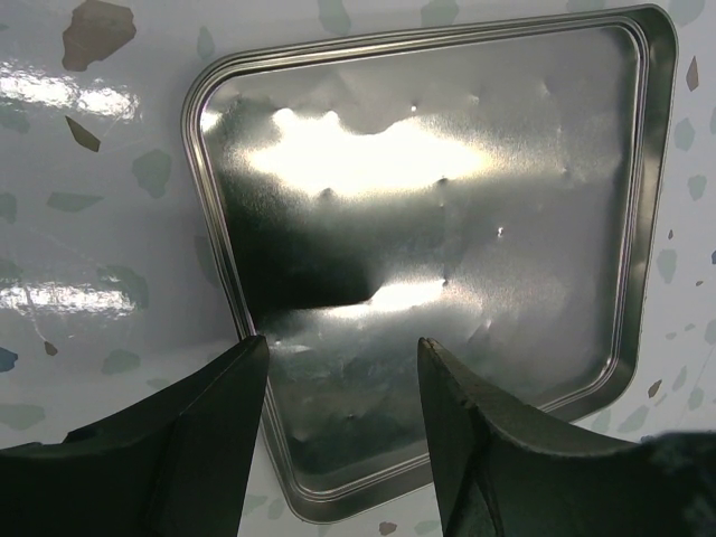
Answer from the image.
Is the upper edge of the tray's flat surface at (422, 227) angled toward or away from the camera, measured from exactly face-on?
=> toward
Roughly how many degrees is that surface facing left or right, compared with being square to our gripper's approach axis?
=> right by 21 degrees
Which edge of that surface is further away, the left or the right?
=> right
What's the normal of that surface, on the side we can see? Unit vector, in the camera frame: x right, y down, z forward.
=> (0.32, 0.32, -0.89)
